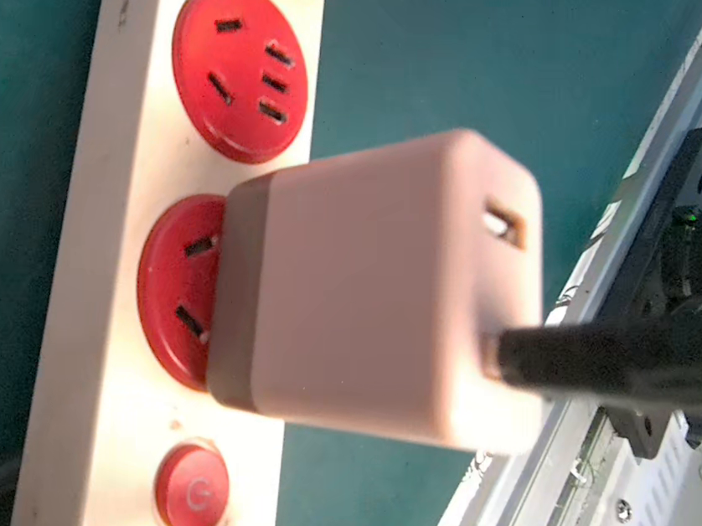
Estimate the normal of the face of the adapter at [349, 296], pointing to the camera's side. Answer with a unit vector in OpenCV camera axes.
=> (-0.52, -0.17, -0.84)
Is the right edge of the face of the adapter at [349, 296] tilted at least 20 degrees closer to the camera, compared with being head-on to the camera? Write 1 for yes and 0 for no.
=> 1
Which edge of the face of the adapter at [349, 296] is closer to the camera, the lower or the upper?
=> the lower edge
